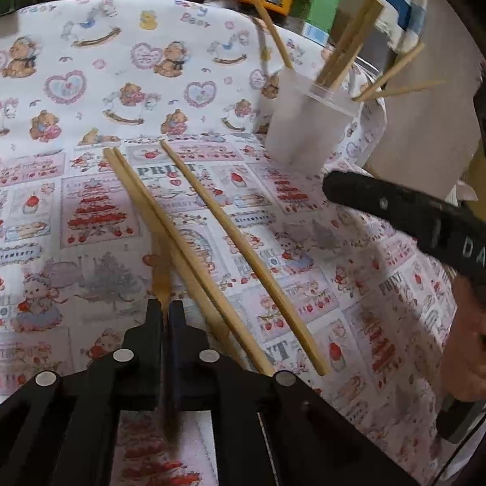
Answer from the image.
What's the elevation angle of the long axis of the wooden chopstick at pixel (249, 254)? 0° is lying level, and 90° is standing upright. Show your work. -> Ends: upper (160, 141); lower (325, 374)
Axis, lower to upper (right, down, forward): x=-0.56, y=-0.75, z=0.35
Up: x=0.35, y=-0.60, z=-0.72
Result: 0 degrees
